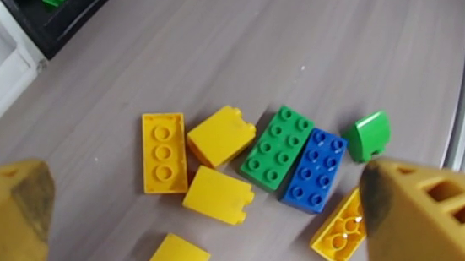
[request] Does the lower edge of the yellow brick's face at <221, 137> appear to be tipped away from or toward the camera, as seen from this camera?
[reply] Toward
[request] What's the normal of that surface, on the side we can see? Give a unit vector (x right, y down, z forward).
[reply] x=0.12, y=-0.29, z=-0.95
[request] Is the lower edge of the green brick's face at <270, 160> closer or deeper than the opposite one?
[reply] Closer
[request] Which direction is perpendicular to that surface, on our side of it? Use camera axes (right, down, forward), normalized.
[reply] x=0.10, y=-0.29, z=-0.95
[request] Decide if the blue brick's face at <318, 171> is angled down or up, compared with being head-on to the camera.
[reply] Up
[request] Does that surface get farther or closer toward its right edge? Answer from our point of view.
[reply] Farther
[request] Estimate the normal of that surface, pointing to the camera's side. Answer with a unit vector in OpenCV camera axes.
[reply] x=0.10, y=-0.30, z=-0.95
